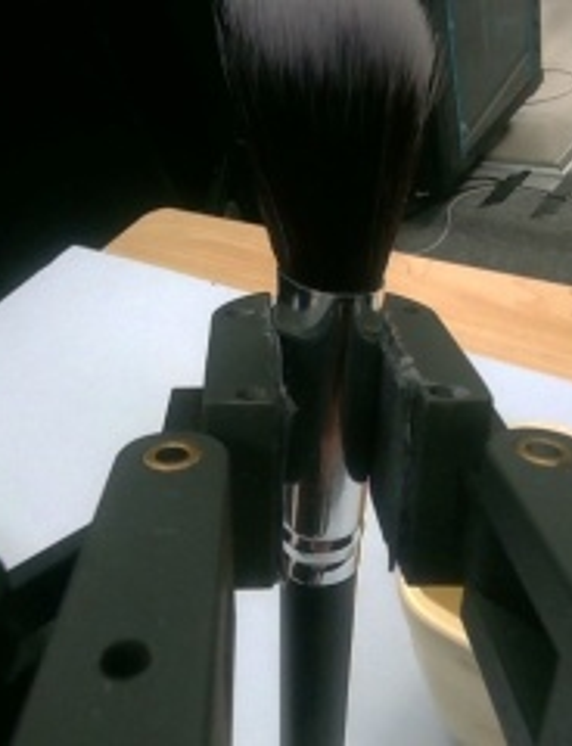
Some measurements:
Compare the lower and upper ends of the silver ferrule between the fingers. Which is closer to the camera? The upper end.
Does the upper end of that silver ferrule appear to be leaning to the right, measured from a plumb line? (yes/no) Yes.
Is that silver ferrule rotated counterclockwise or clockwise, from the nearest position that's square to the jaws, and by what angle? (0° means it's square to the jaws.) 3° counterclockwise.
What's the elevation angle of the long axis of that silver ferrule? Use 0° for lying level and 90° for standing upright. 61°.
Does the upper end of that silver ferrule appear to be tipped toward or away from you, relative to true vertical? Away from me.
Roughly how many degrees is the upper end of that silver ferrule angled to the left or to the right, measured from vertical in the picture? 1° to the left.
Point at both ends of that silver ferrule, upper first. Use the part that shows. column 318, row 277 and column 325, row 583
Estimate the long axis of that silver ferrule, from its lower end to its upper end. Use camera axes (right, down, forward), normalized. [-0.04, -0.95, -0.31]
